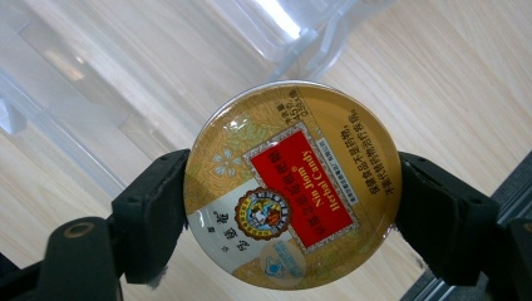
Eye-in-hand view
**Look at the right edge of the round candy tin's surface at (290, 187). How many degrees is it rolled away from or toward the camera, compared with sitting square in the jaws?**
2° away

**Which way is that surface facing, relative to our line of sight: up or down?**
down

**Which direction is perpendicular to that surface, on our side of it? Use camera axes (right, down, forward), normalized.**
(0.05, 0.19, -0.98)

